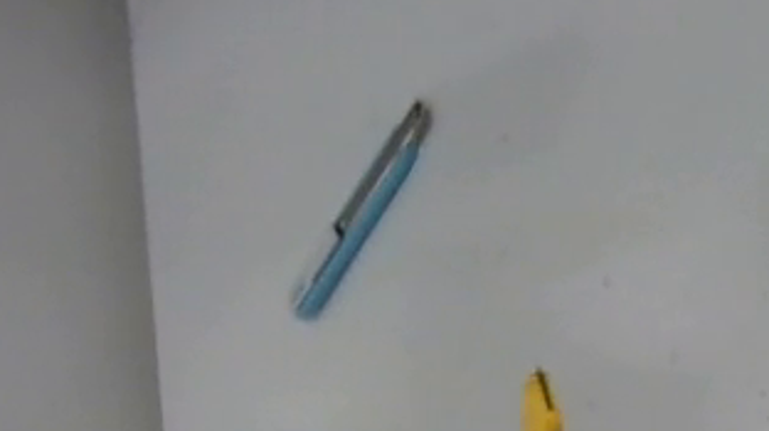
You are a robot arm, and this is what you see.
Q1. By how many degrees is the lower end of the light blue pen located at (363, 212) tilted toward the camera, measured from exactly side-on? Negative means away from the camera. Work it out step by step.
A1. Ends: lower (300, 318); upper (426, 105)
Axis, upper to lower (right, down, forward): [-0.41, 0.65, 0.64]
Result: -41

